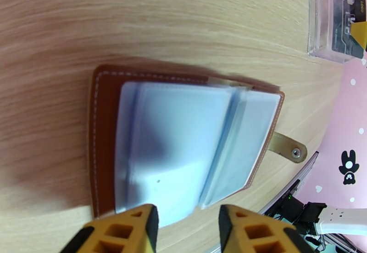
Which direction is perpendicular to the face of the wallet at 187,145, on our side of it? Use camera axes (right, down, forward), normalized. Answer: (0.57, 0.42, -0.71)
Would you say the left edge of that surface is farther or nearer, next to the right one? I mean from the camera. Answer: nearer
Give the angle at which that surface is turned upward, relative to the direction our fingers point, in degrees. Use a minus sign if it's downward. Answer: 0
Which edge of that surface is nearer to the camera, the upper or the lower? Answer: upper
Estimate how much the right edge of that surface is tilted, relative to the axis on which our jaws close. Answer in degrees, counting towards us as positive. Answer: -35
